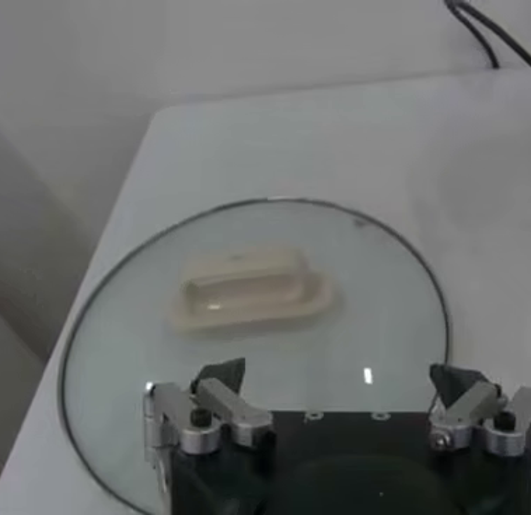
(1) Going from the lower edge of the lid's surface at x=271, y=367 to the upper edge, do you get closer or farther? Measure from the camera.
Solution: Farther.
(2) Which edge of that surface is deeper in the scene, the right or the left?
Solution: Left.
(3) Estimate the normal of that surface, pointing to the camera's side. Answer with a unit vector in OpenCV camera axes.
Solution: (-0.15, -0.67, -0.72)
